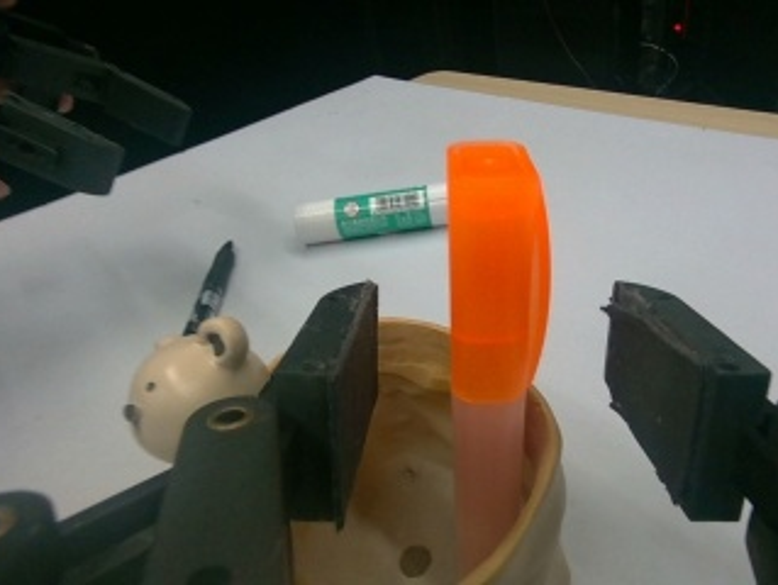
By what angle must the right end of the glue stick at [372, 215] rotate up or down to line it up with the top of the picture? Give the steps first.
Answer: Ends: right [447, 204]; left [294, 226]
Result: Turn it down by 8 deg
